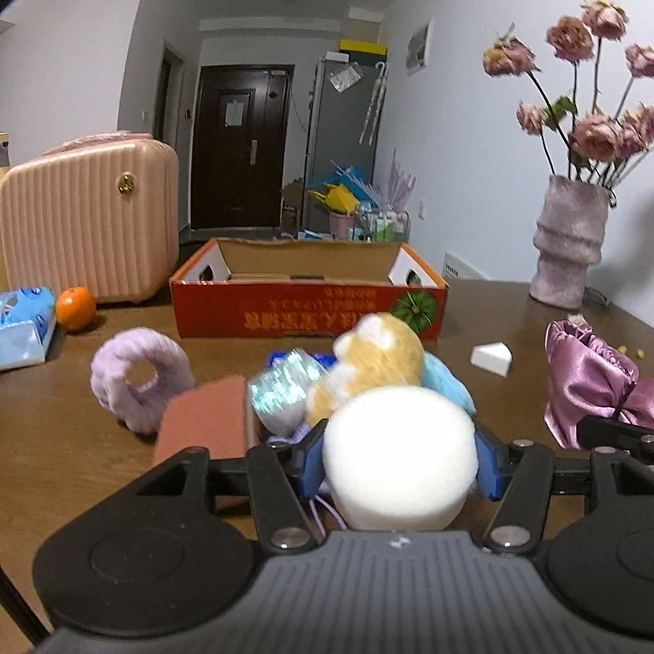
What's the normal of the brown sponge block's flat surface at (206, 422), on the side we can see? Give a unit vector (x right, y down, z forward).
[-0.28, -0.84, -0.47]
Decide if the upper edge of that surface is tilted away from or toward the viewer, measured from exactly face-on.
Away from the viewer
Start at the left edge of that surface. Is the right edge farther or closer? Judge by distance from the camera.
Closer
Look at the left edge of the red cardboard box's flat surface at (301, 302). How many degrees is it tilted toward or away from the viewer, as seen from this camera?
0 degrees
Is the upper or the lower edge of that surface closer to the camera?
The upper edge
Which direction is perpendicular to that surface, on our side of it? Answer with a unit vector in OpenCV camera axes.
[0.06, 0.46, -0.88]
